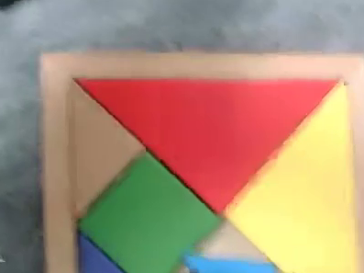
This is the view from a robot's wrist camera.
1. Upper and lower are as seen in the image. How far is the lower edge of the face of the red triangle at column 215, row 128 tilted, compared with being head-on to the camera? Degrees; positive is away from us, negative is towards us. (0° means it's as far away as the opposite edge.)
-1
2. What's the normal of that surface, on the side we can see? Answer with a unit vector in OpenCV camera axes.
(0.01, 0.00, -1.00)
